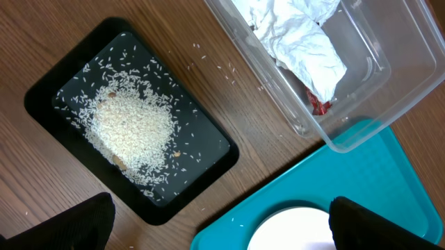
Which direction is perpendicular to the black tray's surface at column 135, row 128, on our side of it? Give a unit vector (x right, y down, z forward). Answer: [0.09, 0.16, -0.98]
